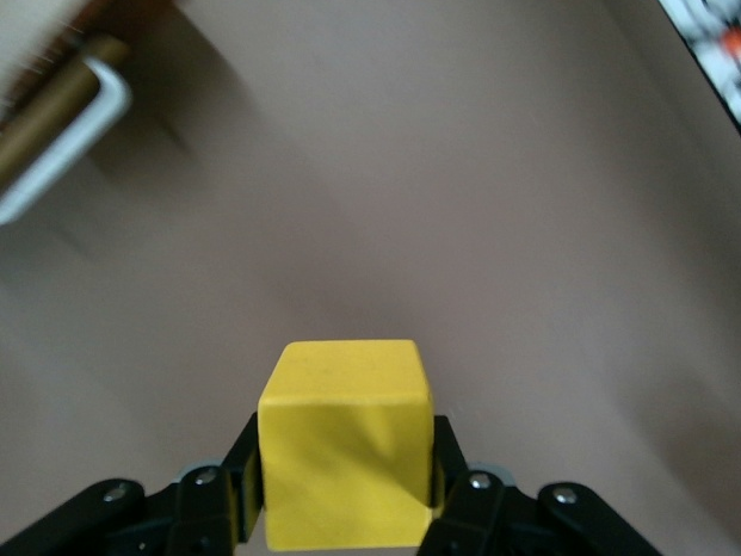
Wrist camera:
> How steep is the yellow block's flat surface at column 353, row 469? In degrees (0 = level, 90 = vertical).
4°.
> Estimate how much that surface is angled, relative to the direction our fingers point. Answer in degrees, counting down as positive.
2
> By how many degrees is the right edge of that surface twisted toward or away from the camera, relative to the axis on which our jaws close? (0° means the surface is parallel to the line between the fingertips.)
3° away.
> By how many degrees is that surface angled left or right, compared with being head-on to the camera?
0°.
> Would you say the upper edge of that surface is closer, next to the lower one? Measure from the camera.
Yes.
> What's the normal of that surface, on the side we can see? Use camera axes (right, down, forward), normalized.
x=0.02, y=0.16, z=-0.99
